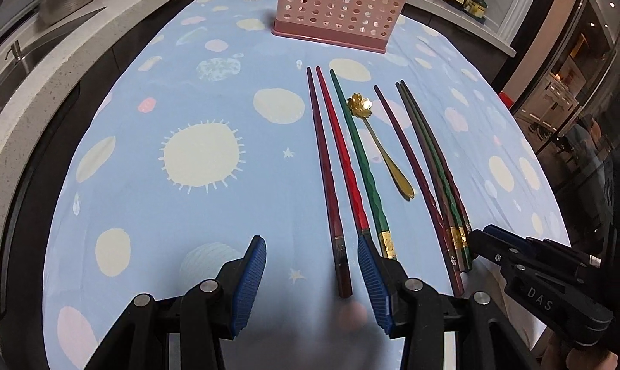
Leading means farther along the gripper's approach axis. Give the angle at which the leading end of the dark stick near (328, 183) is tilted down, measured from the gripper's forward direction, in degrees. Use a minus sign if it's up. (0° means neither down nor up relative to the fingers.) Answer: -43
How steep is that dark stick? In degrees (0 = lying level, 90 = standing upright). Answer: 0 degrees
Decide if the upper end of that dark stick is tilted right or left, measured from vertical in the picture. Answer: Left
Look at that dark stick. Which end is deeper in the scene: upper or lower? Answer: The upper end
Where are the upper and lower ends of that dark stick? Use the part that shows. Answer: (308, 67) and (346, 298)
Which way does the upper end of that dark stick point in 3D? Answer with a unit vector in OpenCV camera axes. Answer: (-0.10, -0.86, 0.50)
